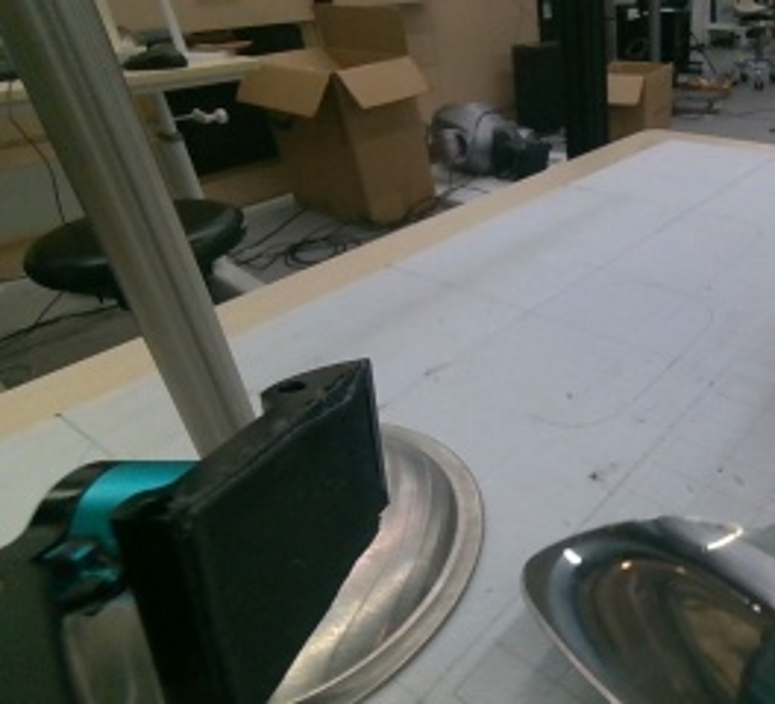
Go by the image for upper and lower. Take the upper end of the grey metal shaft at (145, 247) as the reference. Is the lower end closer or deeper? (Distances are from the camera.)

Deeper.

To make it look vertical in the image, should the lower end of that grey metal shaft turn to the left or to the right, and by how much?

Turn it 23 degrees to the left.

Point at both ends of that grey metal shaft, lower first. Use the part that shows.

(227, 444) and (38, 0)

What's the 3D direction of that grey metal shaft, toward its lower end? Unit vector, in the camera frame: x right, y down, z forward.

(0.20, 0.87, 0.45)

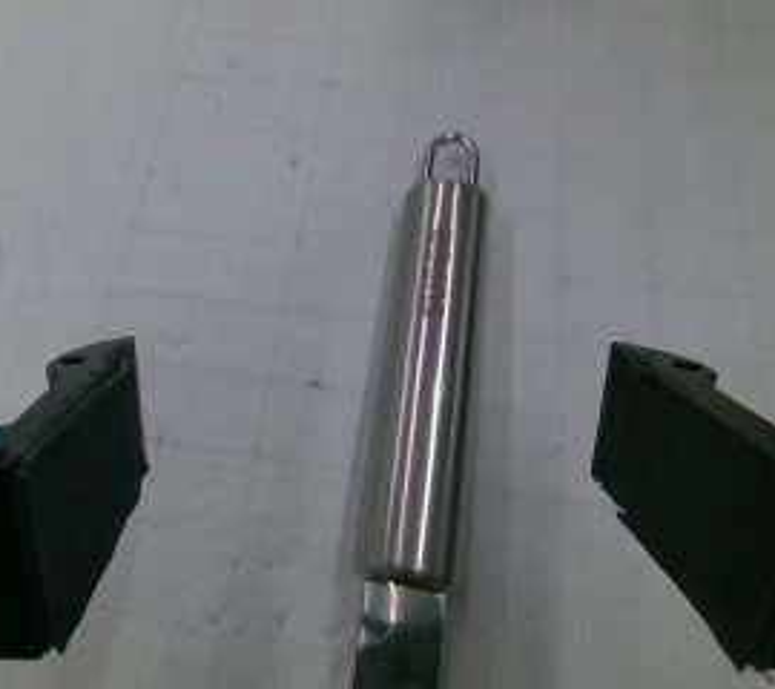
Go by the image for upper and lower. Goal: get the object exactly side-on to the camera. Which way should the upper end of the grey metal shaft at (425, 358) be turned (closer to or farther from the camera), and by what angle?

Turn it 26 degrees closer to the camera.

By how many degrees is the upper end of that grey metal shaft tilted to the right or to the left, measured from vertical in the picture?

6 degrees to the right.

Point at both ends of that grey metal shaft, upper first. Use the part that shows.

(448, 133) and (401, 585)

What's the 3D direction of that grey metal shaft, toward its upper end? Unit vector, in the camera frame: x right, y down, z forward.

(0.12, -0.91, 0.40)

